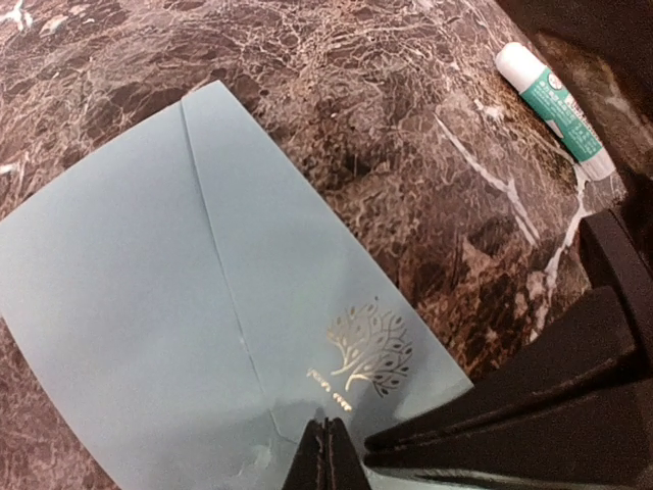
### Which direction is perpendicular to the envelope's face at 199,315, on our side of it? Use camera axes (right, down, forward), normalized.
x=0.22, y=-0.26, z=-0.94

